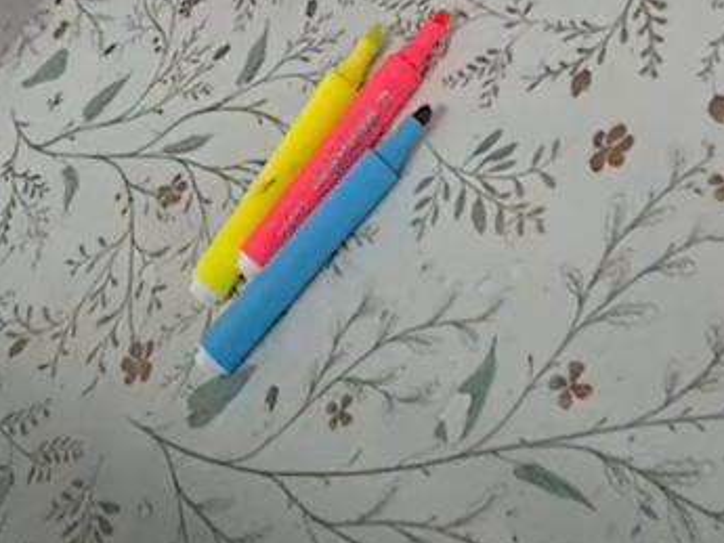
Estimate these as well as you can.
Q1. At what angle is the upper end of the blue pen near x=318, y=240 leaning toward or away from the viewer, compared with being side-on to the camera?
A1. toward by 3 deg

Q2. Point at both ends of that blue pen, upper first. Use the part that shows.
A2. x=429, y=114 and x=204, y=367

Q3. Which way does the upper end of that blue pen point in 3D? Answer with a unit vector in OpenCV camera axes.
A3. (0.69, -0.72, -0.04)

